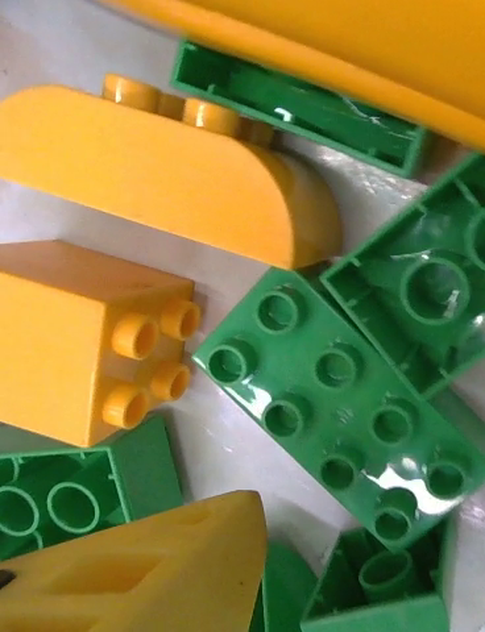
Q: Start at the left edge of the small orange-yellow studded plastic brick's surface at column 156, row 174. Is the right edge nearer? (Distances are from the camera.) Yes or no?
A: Yes
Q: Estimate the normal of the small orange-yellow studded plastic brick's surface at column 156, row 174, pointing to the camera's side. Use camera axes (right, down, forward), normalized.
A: [-0.43, 0.18, -0.89]
